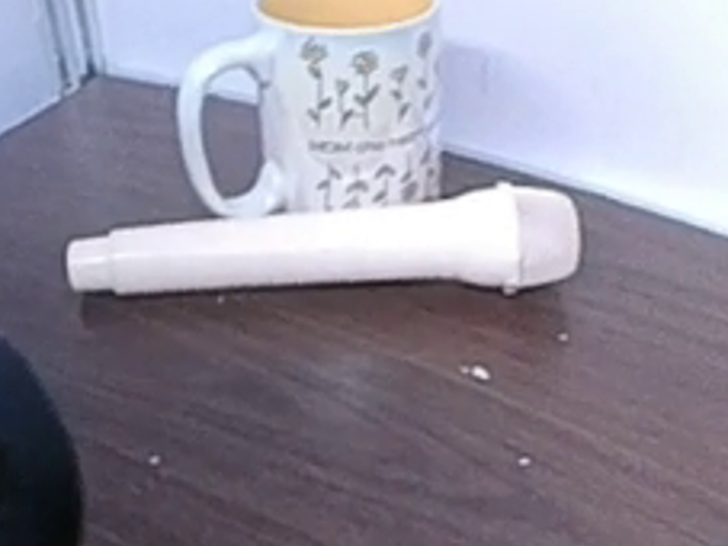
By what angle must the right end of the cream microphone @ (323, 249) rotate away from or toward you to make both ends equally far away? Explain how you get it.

Ends: right (579, 237); left (67, 269)
Axis, left to right (right, down, forward): x=1.00, y=-0.06, z=-0.03
Result: turn it 4 degrees away from me

